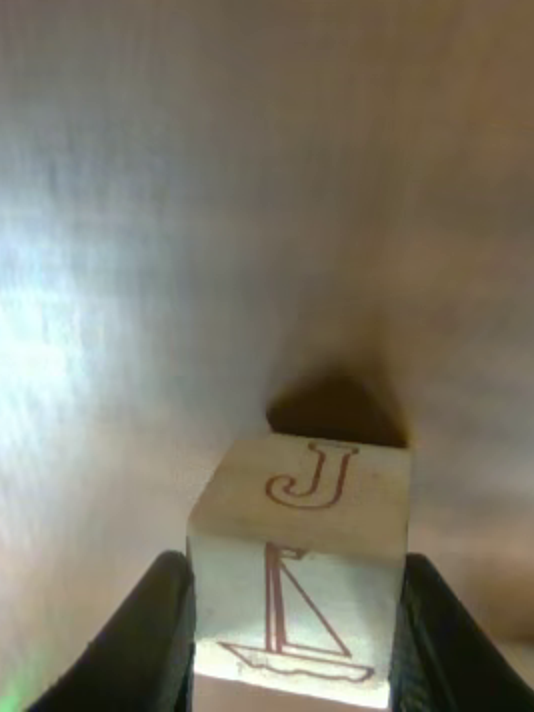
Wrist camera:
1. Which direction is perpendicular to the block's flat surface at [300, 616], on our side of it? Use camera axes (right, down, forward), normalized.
(-0.19, 0.35, -0.92)
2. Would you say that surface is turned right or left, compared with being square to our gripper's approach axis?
left
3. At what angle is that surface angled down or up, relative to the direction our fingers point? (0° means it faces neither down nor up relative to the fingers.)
up by 4 deg
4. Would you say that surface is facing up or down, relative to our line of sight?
down
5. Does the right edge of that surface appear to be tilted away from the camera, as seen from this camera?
no
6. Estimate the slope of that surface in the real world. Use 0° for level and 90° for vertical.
17 deg
